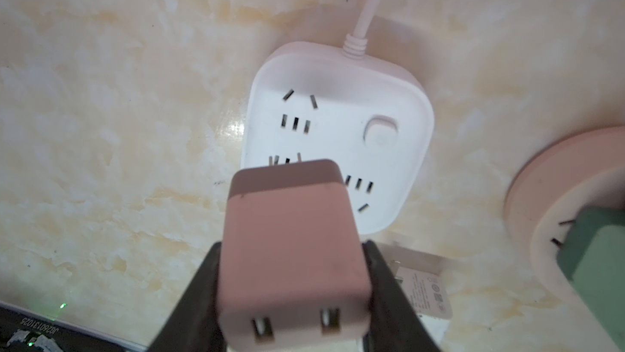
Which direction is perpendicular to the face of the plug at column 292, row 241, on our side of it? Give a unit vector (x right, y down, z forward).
x=-0.04, y=-0.69, z=-0.73

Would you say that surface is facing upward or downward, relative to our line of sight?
upward

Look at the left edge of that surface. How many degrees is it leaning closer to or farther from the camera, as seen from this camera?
6° farther from the camera

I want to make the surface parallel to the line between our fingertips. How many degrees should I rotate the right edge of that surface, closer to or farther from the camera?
turn it 5° farther from the camera

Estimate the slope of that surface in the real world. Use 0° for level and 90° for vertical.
80°

